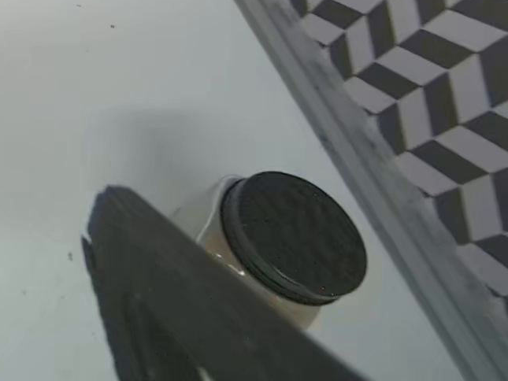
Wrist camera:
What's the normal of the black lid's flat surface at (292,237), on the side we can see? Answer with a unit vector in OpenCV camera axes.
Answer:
x=0.39, y=-0.43, z=-0.81
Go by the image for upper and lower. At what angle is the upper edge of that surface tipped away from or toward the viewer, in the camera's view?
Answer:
25 degrees away
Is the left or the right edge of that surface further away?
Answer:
right
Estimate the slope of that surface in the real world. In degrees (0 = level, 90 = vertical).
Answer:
4 degrees
